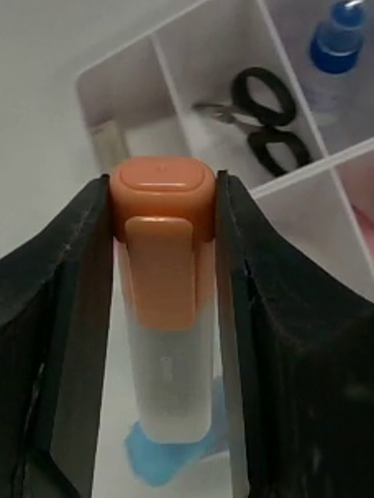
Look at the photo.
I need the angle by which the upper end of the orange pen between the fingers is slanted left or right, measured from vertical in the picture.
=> 3 deg left
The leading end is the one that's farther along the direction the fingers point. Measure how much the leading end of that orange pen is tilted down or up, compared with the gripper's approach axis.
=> 75 deg up
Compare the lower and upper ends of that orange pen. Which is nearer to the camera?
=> upper
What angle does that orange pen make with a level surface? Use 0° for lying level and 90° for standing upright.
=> 55 deg
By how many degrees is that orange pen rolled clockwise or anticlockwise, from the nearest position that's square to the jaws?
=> 0 deg
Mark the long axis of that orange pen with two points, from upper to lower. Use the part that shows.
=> x=161, y=156 and x=174, y=443
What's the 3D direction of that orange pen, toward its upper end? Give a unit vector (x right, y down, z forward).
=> (-0.01, -0.69, -0.73)
